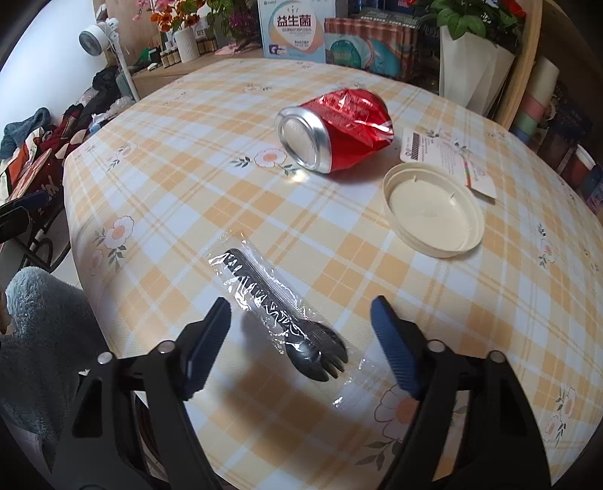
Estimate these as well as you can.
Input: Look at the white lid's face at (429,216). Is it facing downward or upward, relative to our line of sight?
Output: up
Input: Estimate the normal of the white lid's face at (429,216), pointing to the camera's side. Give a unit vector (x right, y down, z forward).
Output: x=-0.03, y=-0.52, z=-0.85
